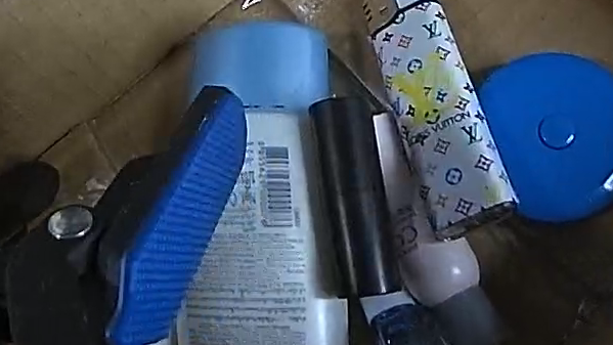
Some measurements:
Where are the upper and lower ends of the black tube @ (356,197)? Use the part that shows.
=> (338,95) and (376,298)
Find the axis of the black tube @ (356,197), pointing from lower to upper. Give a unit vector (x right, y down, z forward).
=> x=-0.14, y=-0.98, z=0.17
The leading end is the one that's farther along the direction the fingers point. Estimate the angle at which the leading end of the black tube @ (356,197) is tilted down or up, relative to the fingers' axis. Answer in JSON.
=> {"direction": "up", "degrees": 45}
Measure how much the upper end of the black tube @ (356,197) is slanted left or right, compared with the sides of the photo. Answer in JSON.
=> {"direction": "left", "degrees": 11}
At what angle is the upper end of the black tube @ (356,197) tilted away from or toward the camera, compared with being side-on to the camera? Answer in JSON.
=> {"direction": "away", "degrees": 7}
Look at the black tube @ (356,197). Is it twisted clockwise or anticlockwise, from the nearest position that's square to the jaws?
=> anticlockwise
